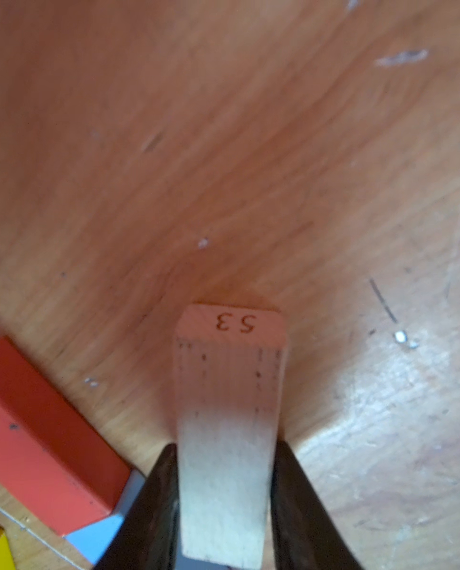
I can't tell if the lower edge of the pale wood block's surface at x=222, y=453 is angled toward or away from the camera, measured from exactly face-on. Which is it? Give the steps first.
Normal (right, down, forward): x=-0.16, y=0.39, z=-0.91
Result: away from the camera

